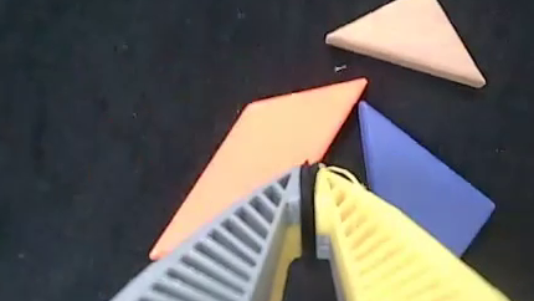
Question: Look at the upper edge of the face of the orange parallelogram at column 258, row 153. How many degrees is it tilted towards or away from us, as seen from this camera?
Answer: Away by 6 deg

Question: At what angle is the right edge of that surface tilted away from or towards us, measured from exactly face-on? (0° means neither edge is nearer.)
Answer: Towards by 3 deg

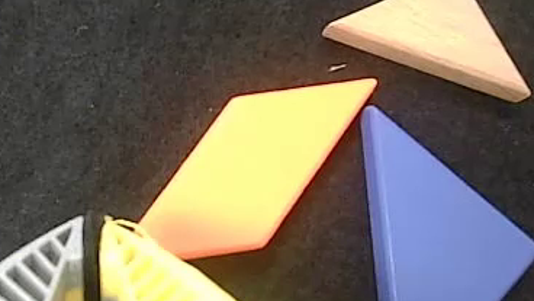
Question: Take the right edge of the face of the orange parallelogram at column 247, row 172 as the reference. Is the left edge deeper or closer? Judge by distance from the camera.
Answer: Closer

